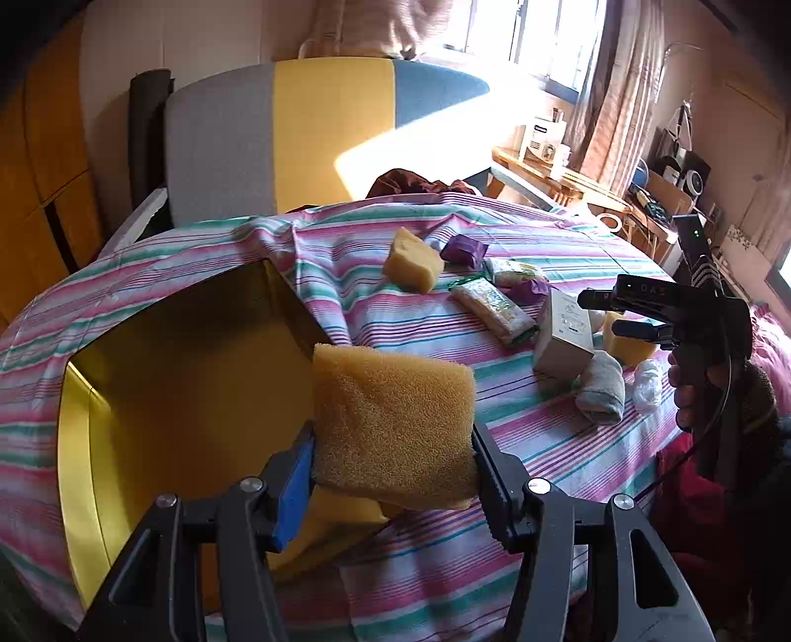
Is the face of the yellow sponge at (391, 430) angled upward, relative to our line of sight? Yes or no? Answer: Yes
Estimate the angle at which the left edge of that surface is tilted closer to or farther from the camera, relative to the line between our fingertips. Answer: Closer by 1 degree
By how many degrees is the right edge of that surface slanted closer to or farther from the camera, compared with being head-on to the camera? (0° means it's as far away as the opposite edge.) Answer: Farther by 1 degree
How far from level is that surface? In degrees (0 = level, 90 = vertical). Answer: 17 degrees
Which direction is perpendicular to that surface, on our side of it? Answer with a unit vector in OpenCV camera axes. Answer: [0.04, -0.49, -0.87]
